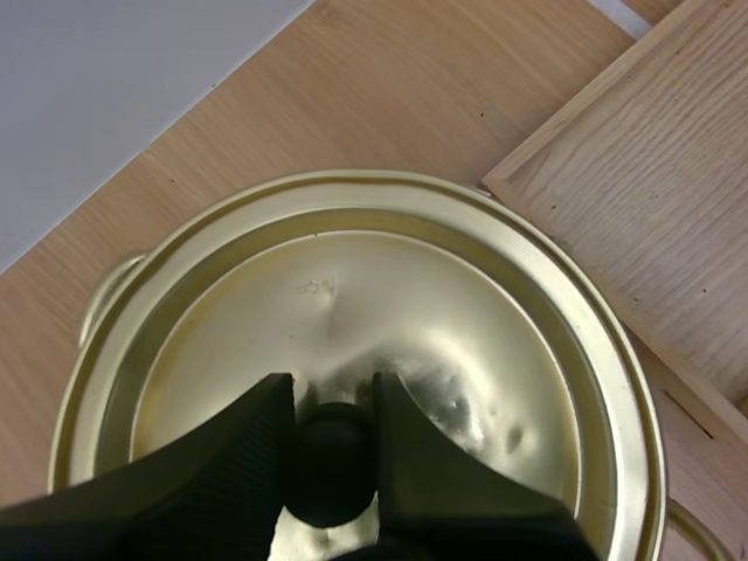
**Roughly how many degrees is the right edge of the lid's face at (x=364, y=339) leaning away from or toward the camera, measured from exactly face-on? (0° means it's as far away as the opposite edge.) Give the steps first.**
Normal (right, down, forward): (0.02, -0.06, -1.00)
Result: 0 deg.

